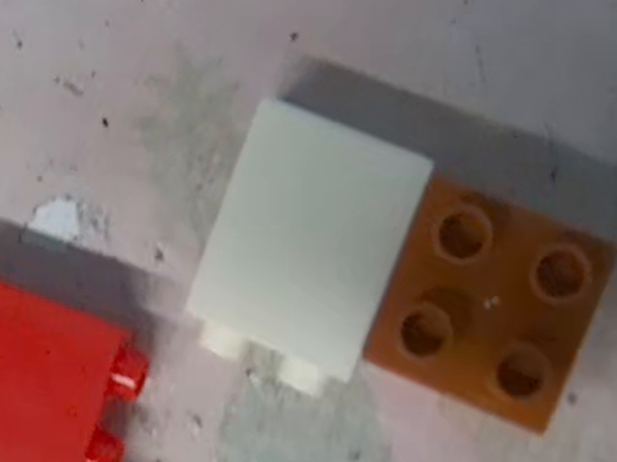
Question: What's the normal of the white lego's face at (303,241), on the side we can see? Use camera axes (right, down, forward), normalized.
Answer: [-0.08, -0.07, -0.99]

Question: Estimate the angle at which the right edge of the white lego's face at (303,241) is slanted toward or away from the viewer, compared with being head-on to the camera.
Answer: toward by 5 deg

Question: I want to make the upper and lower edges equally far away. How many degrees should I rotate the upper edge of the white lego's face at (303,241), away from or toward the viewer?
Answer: turn it toward the viewer by 3 deg

